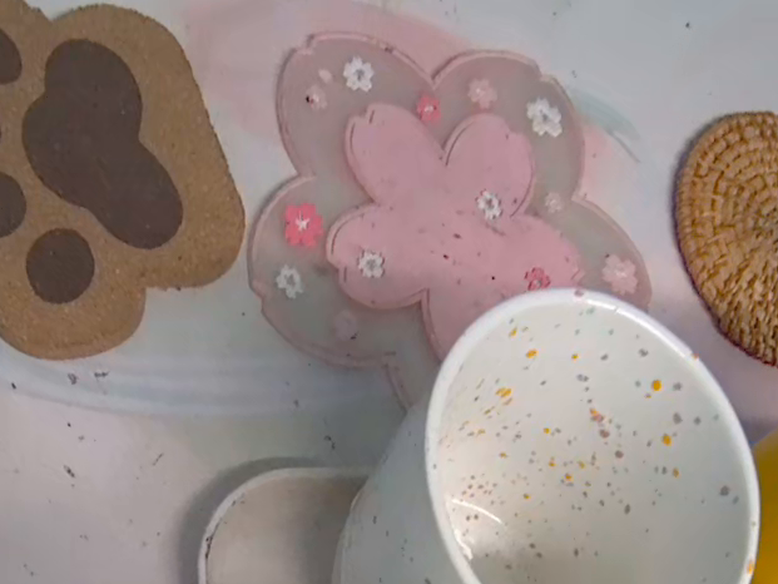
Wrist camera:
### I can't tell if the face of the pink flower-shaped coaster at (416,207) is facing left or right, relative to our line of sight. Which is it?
right

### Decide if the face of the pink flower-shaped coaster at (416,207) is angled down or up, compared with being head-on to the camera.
up

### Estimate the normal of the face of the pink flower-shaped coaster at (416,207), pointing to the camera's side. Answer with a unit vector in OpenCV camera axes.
(0.31, -0.57, -0.76)

